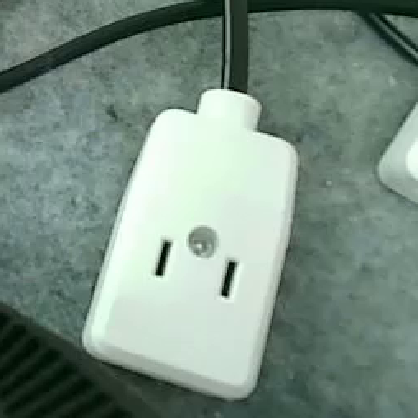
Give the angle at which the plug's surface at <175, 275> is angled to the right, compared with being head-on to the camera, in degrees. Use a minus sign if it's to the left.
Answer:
10
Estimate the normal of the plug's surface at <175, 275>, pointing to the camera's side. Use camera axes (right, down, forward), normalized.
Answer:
(0.22, -0.22, -0.95)
